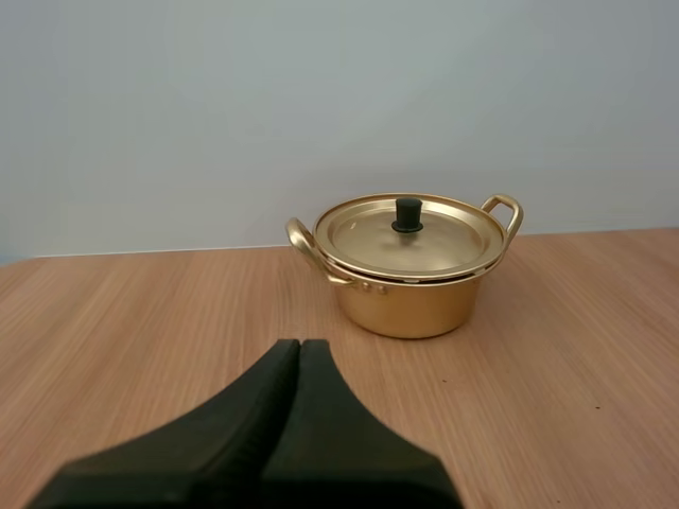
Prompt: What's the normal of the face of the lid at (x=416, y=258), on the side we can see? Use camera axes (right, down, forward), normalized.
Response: x=-0.03, y=-0.88, z=-0.47

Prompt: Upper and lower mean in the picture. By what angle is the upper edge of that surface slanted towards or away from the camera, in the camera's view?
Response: away from the camera by 62 degrees

